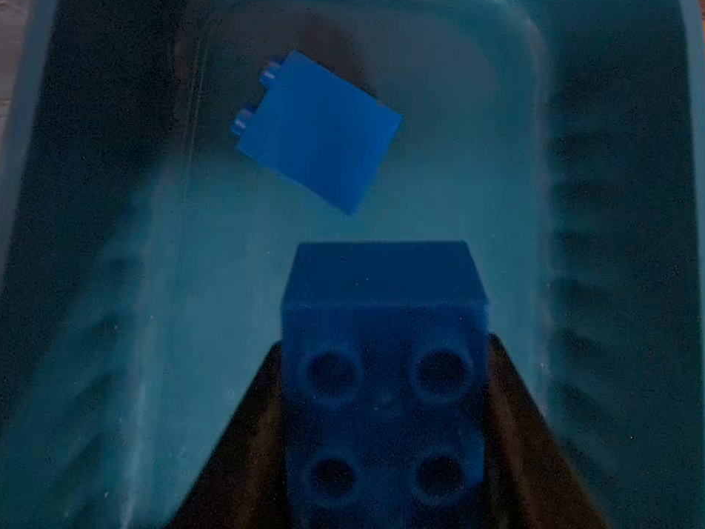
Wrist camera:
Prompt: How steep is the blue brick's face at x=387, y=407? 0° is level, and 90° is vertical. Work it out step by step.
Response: Normal (right, down, forward): [0.00, 0.32, -0.95]
Up: [0.08, 0.15, -0.99]
Result: 11 degrees.

